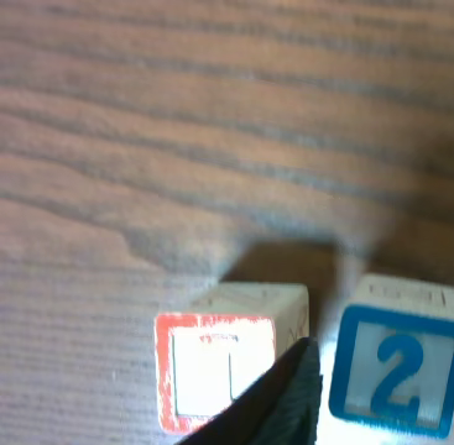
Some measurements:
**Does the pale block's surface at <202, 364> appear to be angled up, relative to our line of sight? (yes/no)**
no

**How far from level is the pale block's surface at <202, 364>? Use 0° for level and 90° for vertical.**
1°

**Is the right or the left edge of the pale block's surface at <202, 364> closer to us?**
the right edge

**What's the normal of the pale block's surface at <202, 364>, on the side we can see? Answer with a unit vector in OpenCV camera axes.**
x=-0.43, y=0.08, z=-0.90

